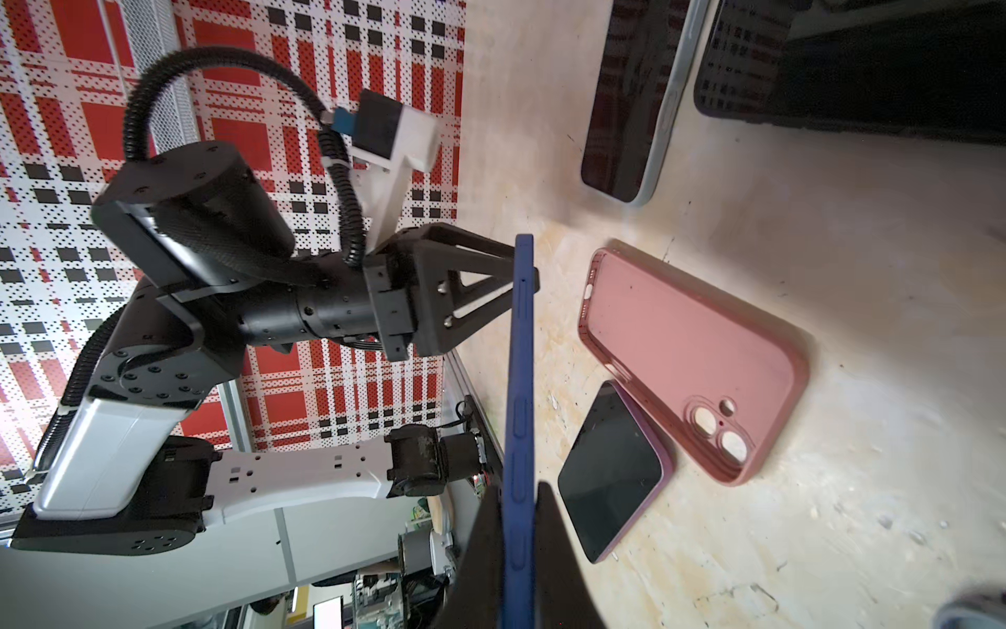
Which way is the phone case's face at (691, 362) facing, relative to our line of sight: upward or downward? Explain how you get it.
Normal (right, down, forward): x=-0.94, y=0.07, z=-0.34
Result: downward
